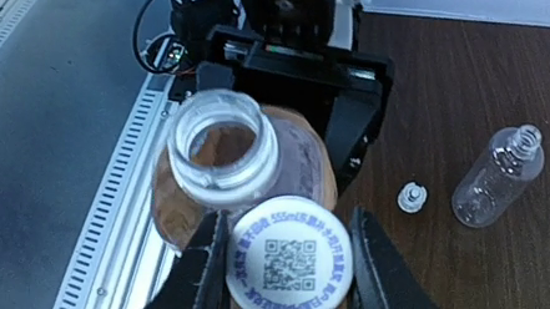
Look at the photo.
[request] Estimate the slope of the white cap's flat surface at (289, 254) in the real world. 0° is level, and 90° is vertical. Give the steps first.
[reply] Normal (right, down, forward): (-0.01, -0.18, -0.98)
Up: (-0.02, -0.49, -0.87)
Result: 19 deg
